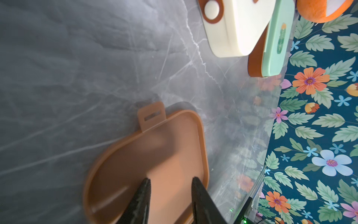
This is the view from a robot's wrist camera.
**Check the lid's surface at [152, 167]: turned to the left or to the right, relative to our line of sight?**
Right

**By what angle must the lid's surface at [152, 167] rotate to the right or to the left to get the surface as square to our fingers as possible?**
Turn it 42 deg left

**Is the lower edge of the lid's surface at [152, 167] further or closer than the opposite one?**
Further

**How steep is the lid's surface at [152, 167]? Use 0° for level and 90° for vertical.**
0 deg

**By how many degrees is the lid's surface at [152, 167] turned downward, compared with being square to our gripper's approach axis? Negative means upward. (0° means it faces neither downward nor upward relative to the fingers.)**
-11

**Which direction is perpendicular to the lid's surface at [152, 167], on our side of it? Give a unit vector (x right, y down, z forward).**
x=0.69, y=0.20, z=-0.69

